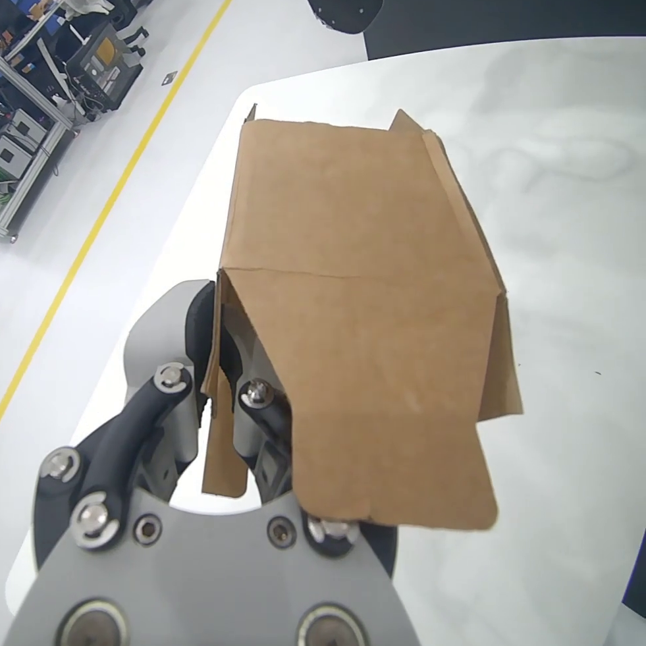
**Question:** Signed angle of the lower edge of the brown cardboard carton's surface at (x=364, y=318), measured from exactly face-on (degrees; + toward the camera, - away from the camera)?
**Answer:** 31

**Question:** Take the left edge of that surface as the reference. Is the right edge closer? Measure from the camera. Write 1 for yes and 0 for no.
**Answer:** 0

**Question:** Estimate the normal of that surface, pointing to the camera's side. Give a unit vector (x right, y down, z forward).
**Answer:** (0.25, -0.47, -0.85)

